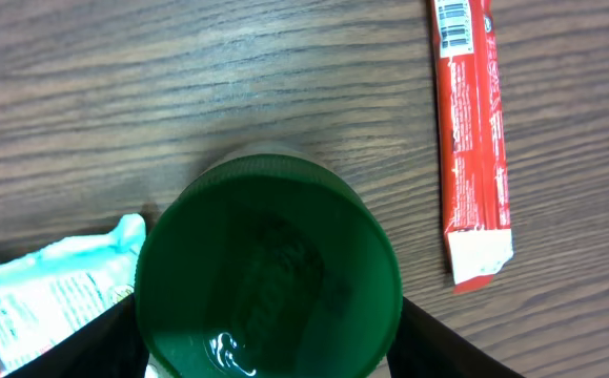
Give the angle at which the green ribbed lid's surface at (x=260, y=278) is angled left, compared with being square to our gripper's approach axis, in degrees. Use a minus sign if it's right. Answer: -2
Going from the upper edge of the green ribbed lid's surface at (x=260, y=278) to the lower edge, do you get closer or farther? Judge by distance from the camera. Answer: farther
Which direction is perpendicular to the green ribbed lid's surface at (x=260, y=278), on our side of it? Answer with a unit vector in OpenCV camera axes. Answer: (0.11, 0.11, -0.99)
